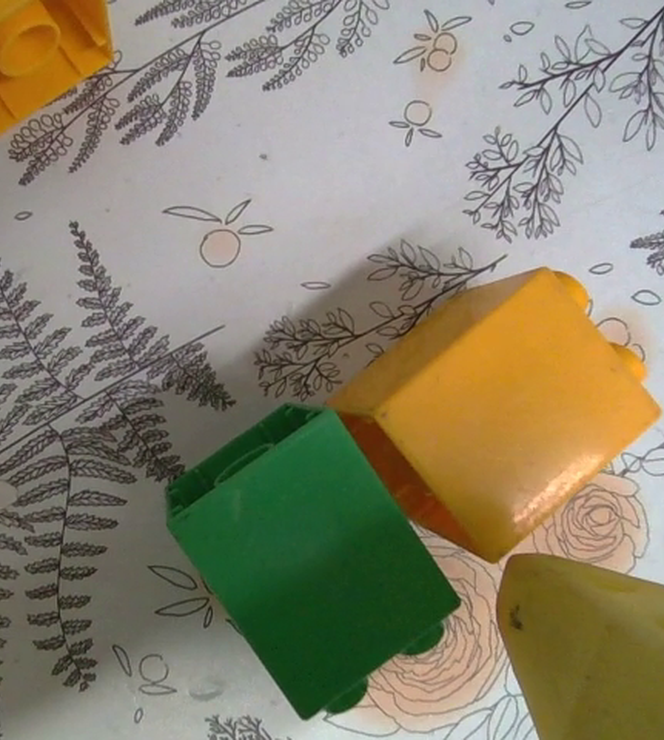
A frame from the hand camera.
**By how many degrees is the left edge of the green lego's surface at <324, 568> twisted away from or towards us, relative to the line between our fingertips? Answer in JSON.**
{"direction": "towards", "degrees": 4}

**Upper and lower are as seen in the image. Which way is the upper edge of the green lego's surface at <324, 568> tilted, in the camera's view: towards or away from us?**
towards

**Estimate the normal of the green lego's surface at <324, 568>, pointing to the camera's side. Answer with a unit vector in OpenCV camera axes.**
(0.27, 0.07, -0.96)

